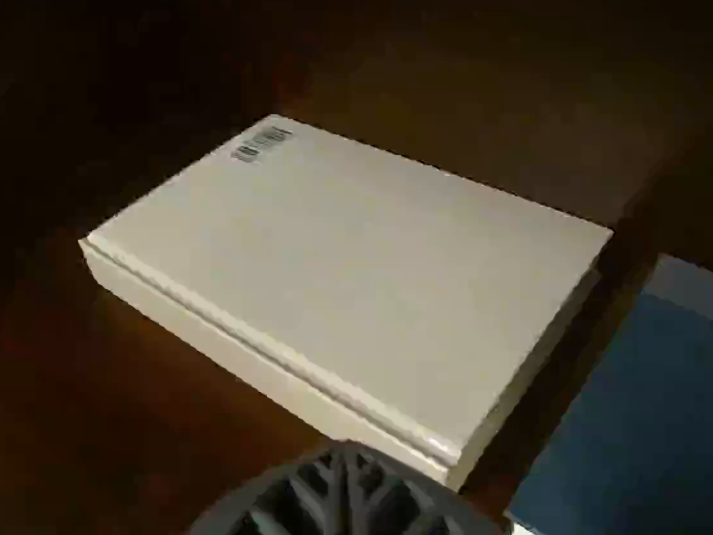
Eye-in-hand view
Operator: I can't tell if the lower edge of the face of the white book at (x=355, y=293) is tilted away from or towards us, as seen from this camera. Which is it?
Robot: Towards.
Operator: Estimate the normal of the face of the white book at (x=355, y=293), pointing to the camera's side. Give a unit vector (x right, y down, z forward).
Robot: [-0.08, -0.73, -0.68]
